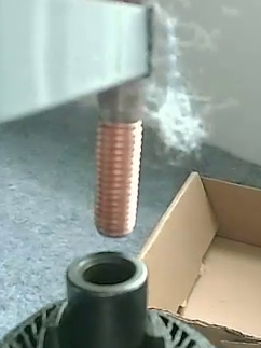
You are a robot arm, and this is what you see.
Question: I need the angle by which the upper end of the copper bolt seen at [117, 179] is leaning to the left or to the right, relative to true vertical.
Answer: 2 deg right

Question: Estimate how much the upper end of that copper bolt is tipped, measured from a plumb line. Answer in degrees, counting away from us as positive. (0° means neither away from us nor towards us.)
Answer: 5

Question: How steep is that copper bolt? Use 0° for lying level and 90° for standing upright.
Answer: 85 deg

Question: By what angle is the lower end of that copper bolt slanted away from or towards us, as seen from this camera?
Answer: 22 deg away

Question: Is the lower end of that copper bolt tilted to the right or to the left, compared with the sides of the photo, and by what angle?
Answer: 3 deg left

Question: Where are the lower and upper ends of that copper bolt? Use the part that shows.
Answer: [114, 237] and [120, 119]

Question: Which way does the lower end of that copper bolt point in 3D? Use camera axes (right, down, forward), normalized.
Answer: x=-0.07, y=0.93, z=0.36

